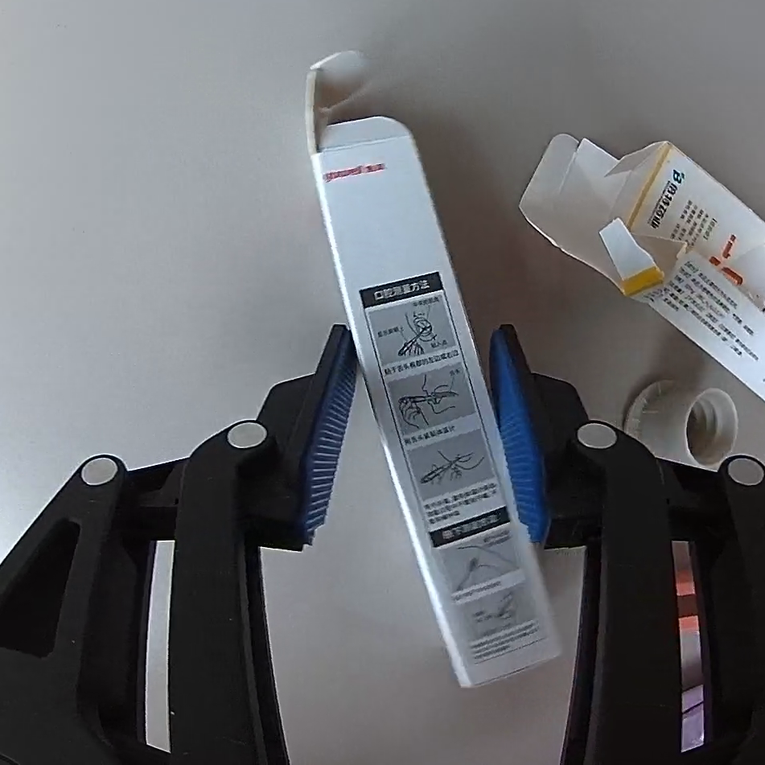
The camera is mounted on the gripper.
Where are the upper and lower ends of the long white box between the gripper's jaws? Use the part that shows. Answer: (339, 53) and (514, 677)
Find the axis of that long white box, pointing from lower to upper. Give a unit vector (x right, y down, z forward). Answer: x=-0.26, y=-0.97, z=-0.01
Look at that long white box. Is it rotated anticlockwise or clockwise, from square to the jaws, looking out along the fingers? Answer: anticlockwise
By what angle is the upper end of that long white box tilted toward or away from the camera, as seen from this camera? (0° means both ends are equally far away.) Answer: 1° toward the camera
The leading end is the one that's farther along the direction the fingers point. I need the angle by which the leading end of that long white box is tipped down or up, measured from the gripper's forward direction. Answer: 59° up
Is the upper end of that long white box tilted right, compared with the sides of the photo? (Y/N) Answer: N
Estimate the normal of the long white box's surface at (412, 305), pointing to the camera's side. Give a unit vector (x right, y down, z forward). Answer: x=0.00, y=0.03, z=-1.00
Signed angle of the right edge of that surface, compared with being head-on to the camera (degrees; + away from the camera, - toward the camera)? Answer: 3
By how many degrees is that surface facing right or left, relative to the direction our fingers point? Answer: 5° right
